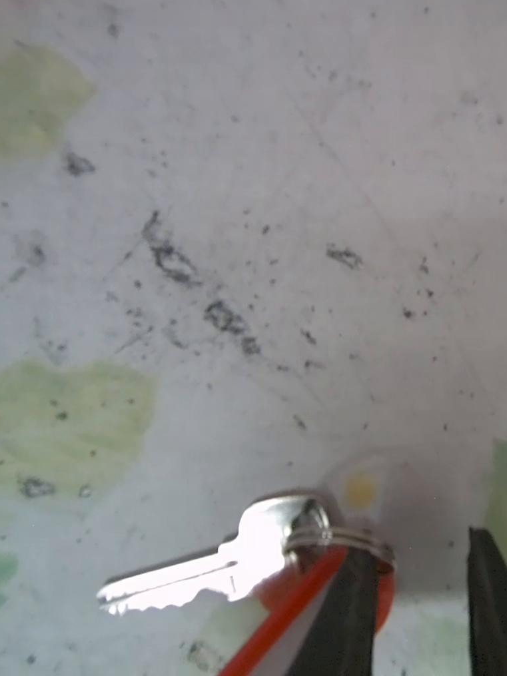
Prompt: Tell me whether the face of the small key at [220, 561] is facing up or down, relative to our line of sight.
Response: down

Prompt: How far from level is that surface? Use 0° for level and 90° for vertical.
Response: 1°

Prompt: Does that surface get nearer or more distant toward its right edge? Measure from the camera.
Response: nearer

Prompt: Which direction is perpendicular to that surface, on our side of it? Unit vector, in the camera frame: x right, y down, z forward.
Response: (-0.26, 0.26, -0.93)

